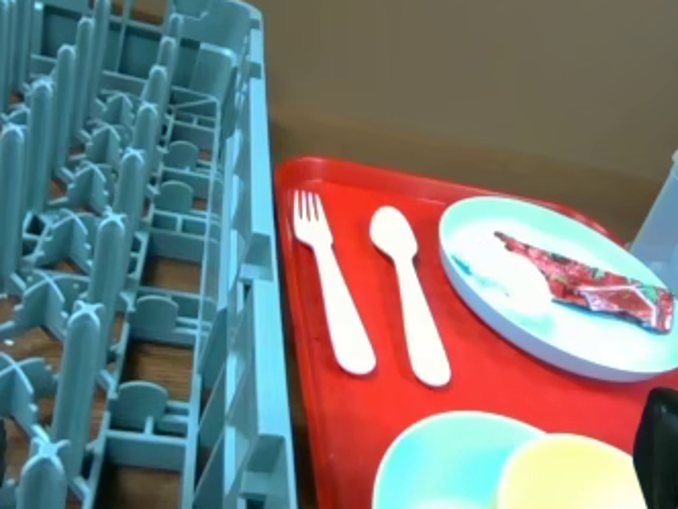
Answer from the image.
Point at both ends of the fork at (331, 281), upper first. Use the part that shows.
(302, 191) and (362, 375)
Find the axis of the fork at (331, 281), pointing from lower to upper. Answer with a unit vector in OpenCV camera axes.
(-0.22, -0.62, 0.75)
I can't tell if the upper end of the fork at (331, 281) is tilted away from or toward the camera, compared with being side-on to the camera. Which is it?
Away from the camera
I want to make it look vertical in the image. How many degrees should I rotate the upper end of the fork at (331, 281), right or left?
Turn it 18 deg right
